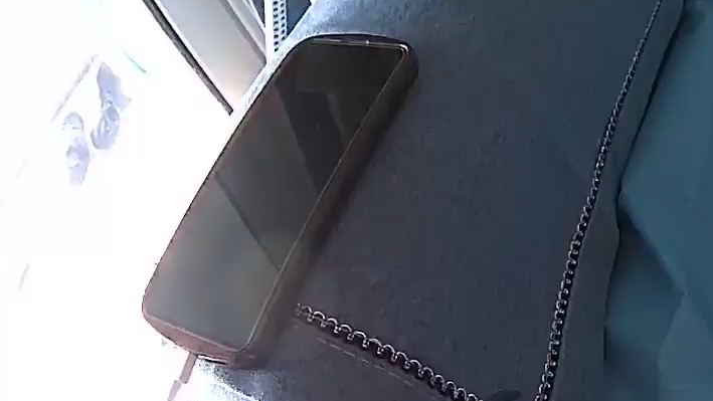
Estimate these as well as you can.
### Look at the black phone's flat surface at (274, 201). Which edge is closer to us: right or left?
right

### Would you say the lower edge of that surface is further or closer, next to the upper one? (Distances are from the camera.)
closer

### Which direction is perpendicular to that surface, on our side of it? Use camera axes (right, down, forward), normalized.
[-0.38, -0.58, -0.72]

